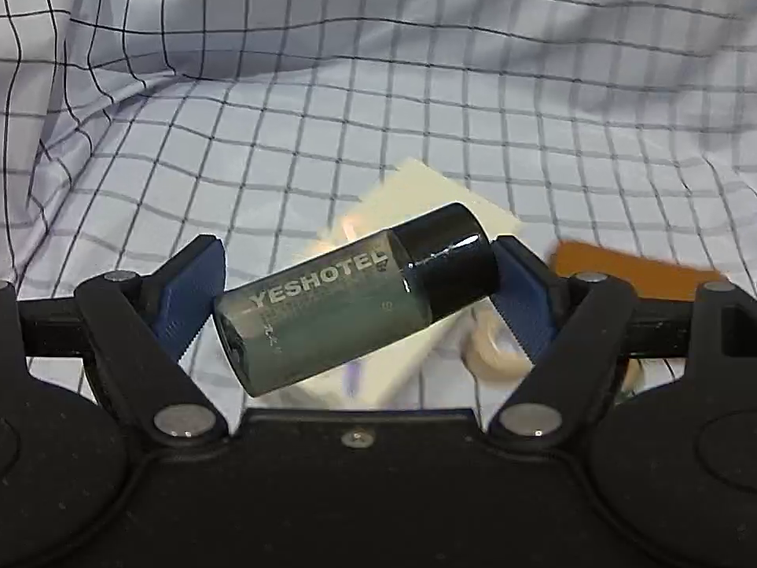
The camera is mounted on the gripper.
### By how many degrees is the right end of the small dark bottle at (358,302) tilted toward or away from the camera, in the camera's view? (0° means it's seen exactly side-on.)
Away by 6°.

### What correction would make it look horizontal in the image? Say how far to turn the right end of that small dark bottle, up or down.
Turn it down by 24°.

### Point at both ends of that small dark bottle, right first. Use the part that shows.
(488,241) and (226,355)

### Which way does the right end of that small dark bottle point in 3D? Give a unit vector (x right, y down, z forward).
(0.90, -0.41, 0.14)

